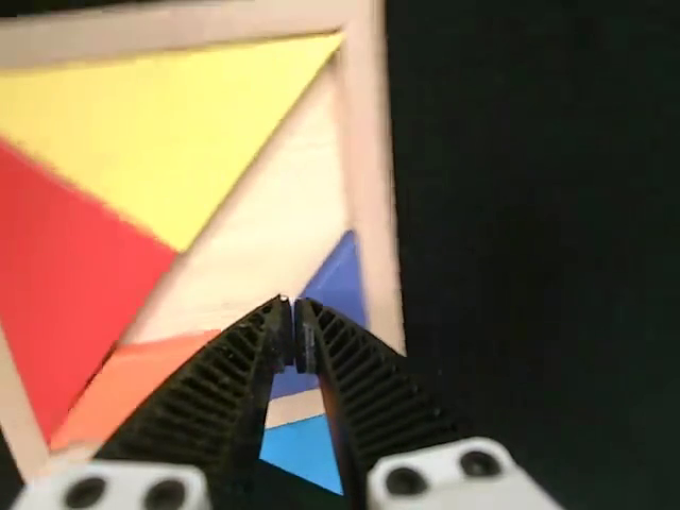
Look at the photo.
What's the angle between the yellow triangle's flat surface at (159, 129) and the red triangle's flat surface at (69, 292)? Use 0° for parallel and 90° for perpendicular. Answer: 3 degrees.
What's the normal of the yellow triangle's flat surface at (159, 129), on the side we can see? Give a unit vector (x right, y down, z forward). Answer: (0.24, 0.26, -0.94)
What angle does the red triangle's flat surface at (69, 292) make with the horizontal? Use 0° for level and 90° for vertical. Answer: 2 degrees.
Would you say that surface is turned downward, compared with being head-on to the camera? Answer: Yes.
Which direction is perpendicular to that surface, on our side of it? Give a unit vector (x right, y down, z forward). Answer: (0.19, 0.26, -0.95)
